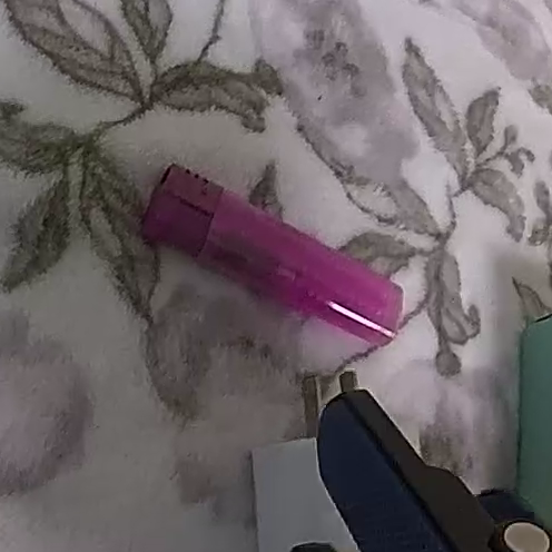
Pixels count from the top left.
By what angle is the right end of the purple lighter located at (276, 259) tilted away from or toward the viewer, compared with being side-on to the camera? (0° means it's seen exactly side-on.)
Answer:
away from the viewer by 27°
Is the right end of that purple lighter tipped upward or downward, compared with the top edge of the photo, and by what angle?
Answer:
downward by 28°
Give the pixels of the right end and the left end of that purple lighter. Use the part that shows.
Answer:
(398, 325) and (151, 195)
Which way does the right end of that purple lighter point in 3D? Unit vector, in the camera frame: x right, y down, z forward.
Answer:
x=0.80, y=0.41, z=0.44
